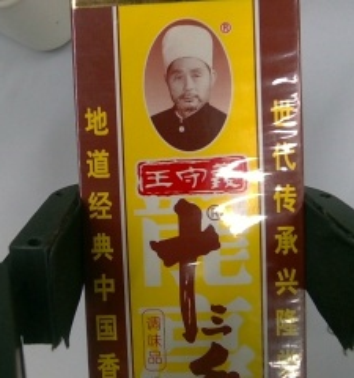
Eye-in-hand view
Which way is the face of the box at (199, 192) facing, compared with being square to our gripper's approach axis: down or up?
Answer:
up
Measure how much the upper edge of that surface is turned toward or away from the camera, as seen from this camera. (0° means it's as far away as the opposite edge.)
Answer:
3 degrees toward
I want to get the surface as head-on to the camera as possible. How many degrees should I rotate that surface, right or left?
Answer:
turn it 6 degrees left
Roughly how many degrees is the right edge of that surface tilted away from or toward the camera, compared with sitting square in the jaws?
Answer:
2 degrees toward
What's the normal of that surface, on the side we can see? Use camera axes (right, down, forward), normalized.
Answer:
x=0.04, y=0.04, z=-1.00
